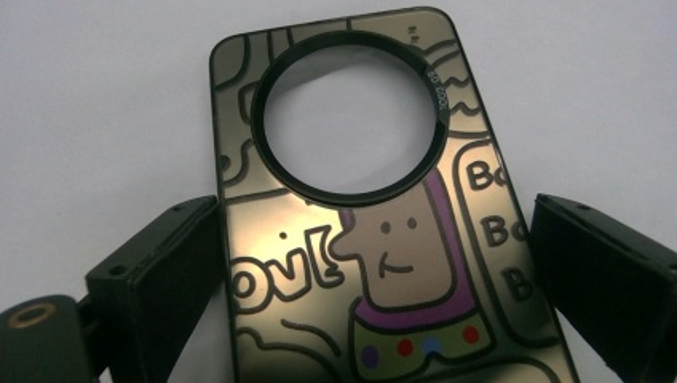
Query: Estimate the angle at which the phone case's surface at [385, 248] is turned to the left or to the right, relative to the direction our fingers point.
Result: Left by 2 degrees.
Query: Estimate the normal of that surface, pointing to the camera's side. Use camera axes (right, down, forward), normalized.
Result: x=-0.03, y=-0.28, z=-0.96
